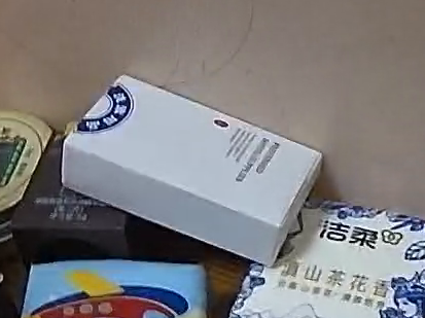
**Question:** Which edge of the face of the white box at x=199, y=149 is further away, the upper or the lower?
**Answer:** upper

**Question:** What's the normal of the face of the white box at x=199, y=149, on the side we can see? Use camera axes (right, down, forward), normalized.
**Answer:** (0.10, -0.68, -0.72)

